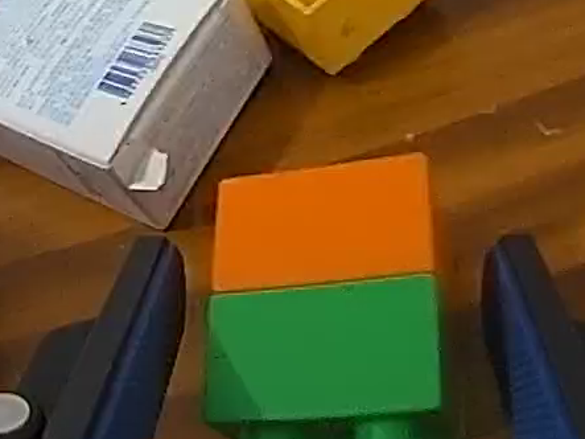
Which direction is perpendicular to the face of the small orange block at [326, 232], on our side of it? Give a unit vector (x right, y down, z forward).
(-0.28, -0.45, -0.85)
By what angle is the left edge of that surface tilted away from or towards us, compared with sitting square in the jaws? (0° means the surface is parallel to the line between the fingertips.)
away from us by 14 degrees
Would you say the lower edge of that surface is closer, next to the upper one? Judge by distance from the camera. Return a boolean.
true
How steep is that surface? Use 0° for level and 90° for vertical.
2 degrees
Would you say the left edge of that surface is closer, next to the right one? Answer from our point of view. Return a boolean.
false
